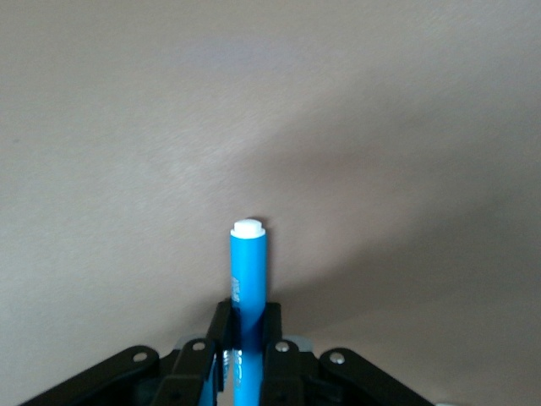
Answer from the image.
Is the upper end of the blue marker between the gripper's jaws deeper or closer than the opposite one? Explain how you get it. Ends: upper (247,219); lower (249,405)
Axis, lower to upper (right, down, forward): [0.00, -0.99, -0.16]
Result: closer
